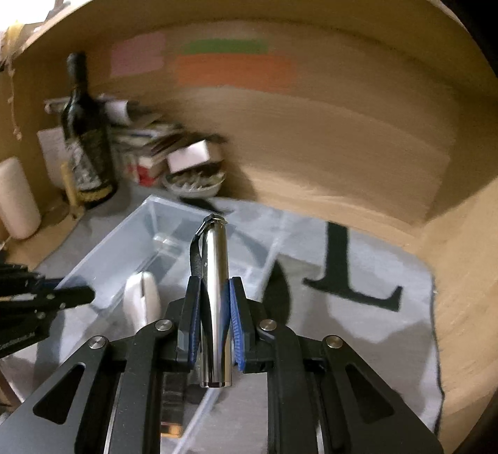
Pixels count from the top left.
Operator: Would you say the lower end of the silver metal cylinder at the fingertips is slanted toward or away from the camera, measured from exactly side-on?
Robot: toward
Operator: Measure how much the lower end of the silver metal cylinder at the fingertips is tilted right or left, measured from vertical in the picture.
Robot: 1 deg right
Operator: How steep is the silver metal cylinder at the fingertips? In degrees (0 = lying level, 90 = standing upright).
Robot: 15 deg
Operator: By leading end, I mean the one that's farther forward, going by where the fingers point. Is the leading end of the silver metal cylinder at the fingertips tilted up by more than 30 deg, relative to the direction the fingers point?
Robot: yes
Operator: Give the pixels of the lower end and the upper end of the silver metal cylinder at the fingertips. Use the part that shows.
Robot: (216, 387) and (213, 214)
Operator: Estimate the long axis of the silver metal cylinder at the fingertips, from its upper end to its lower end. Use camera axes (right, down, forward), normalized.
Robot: x=0.10, y=0.83, z=-0.54
